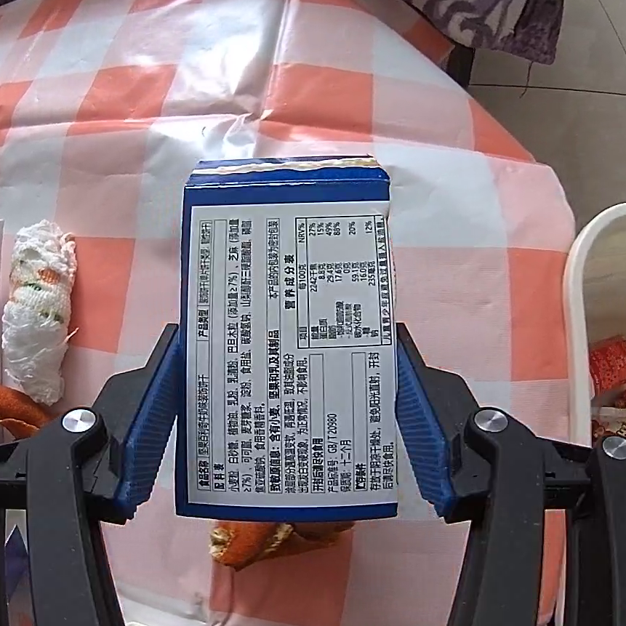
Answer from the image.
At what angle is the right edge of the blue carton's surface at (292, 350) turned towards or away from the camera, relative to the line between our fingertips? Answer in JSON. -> {"direction": "towards", "degrees": 4}
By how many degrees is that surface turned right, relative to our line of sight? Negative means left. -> -3
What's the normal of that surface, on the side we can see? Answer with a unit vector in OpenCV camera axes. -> [-0.01, -0.12, -0.99]
